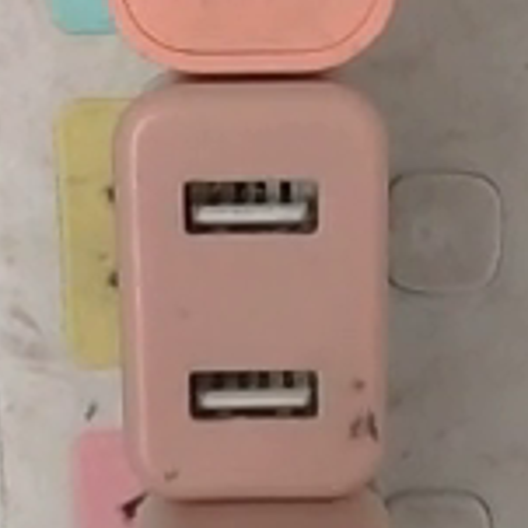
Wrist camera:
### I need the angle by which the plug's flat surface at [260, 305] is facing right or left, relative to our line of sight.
1 degree left.

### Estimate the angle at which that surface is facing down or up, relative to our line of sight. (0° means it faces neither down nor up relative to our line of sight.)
8 degrees down.

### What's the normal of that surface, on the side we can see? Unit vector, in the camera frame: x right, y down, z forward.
[-0.01, 0.10, -0.99]

